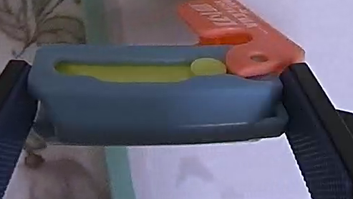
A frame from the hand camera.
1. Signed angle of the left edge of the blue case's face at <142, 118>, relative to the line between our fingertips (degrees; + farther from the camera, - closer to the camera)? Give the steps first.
Normal (right, down, forward): x=0.02, y=0.58, z=-0.81
Line between the fingertips: x=1.00, y=-0.01, z=0.06
Result: 2
